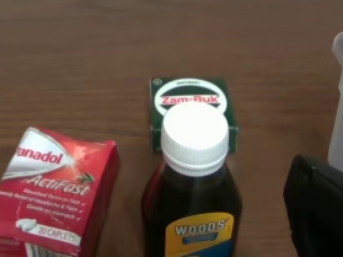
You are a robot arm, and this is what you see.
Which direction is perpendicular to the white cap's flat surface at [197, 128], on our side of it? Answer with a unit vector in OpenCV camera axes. (0.04, -0.66, -0.75)
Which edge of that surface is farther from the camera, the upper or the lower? Upper
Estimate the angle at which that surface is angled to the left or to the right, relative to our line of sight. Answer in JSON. {"direction": "right", "degrees": 6}
